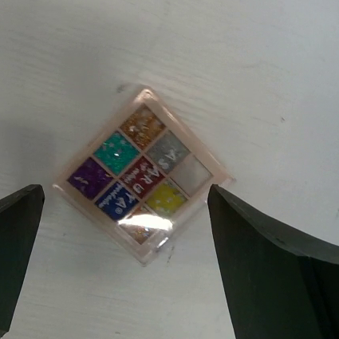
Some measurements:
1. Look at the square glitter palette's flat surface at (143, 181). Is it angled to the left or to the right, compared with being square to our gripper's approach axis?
Right.
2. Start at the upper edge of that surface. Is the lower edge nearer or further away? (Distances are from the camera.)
Further away.
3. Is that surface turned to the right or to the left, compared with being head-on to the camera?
Right.
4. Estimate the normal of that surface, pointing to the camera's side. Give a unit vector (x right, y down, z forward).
x=0.24, y=0.28, z=-0.93
